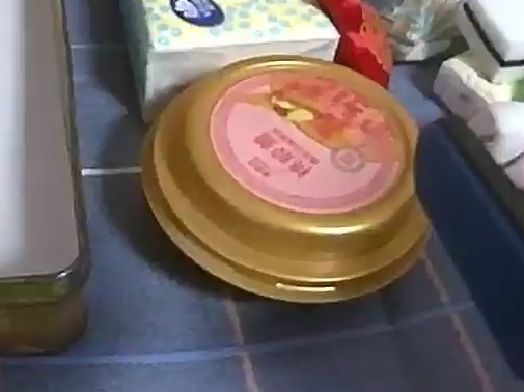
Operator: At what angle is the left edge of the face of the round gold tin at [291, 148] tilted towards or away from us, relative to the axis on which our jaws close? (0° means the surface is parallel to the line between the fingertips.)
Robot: 5 deg towards
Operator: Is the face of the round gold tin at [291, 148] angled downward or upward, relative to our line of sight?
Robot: up
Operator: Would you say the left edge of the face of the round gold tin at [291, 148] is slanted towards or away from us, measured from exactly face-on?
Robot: towards
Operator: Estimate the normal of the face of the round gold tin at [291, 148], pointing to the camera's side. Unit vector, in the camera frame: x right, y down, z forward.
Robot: (0.21, -0.61, -0.76)
